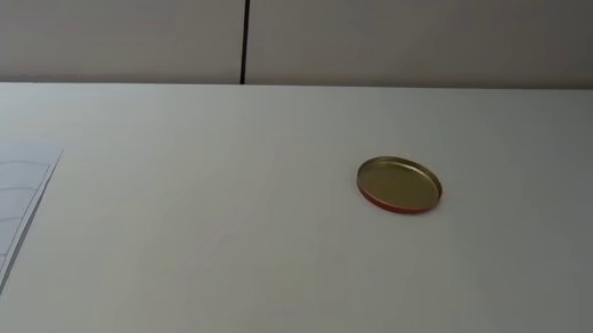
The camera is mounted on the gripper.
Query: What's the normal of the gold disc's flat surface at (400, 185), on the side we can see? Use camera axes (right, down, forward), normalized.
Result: [0.13, -0.77, -0.63]
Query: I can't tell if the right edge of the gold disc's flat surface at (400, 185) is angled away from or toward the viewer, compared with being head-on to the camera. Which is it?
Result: Away
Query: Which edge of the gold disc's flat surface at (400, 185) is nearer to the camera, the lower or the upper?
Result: Lower
